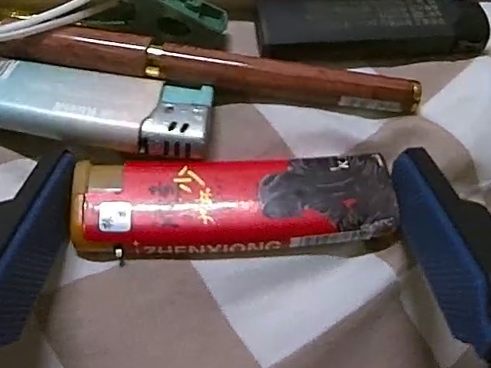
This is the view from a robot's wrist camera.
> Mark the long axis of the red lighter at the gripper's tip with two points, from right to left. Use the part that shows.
[396, 193] and [70, 211]
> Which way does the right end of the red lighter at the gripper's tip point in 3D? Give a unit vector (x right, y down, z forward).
(0.99, -0.06, 0.09)
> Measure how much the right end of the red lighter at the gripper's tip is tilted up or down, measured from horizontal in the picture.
3 deg up.
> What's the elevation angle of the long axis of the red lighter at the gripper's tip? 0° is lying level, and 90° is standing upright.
5 deg.
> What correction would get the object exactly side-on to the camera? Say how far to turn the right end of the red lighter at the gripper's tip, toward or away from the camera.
Turn it 4 deg toward the camera.
